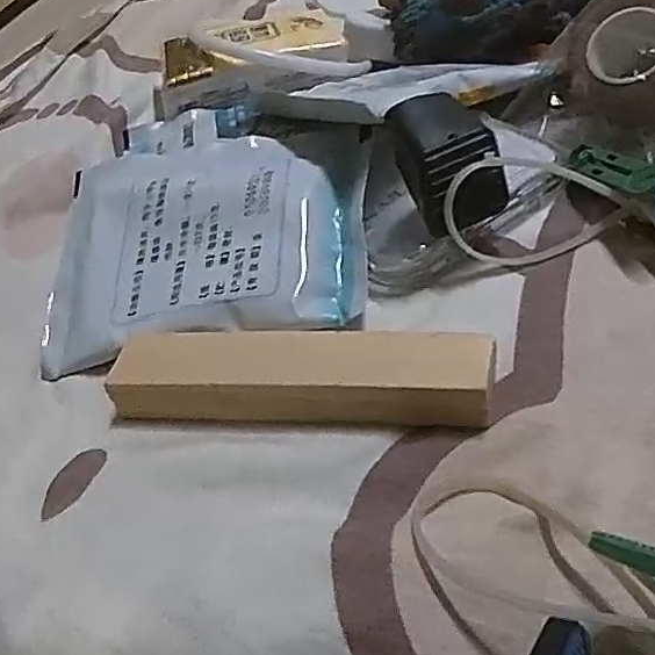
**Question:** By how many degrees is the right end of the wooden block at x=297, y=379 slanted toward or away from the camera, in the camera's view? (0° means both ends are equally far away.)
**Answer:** 23° toward.

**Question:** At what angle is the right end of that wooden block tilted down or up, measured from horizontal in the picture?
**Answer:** 2° down.

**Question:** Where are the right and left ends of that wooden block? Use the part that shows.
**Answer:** x=493, y=386 and x=106, y=375

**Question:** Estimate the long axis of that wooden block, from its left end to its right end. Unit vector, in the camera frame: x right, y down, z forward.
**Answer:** (0.95, 0.04, -0.32)

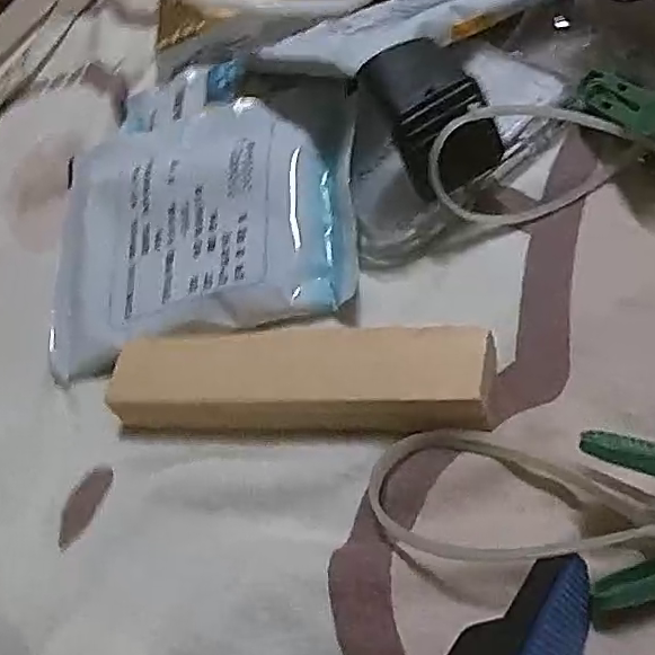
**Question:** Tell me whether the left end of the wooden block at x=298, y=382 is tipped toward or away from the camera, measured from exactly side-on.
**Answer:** Away.

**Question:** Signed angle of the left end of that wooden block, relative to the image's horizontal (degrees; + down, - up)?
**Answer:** 1

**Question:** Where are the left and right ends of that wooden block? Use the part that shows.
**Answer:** x=106, y=385 and x=495, y=380

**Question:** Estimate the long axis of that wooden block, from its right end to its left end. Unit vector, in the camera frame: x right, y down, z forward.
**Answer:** (-0.89, 0.02, 0.45)

